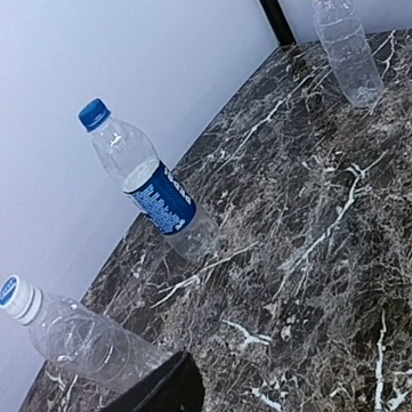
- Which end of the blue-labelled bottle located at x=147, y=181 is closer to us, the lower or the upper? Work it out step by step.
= Ends: upper x=87, y=105; lower x=213, y=253
Axis, lower to upper (right, down, forward): (-0.58, -0.66, -0.47)
Result: upper
